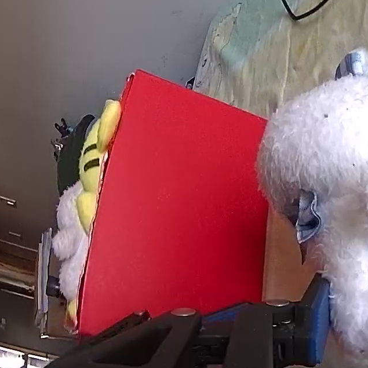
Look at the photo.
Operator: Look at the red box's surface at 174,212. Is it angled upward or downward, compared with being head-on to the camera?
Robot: up
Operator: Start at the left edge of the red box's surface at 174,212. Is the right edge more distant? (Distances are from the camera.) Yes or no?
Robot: yes
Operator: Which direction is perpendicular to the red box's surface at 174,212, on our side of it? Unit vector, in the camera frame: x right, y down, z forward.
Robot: [0.34, -0.28, -0.90]
